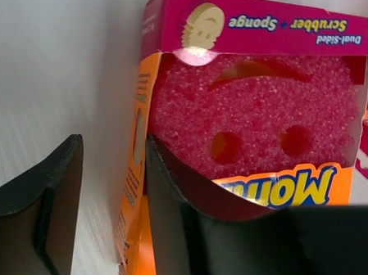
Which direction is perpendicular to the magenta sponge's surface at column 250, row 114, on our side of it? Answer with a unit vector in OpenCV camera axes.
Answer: x=0.38, y=0.22, z=-0.90
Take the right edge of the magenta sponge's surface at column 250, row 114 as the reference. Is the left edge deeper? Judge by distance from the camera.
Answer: nope
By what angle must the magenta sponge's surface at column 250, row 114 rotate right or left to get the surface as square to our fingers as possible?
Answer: turn it 14° left
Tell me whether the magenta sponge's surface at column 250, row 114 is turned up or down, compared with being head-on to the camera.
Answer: down
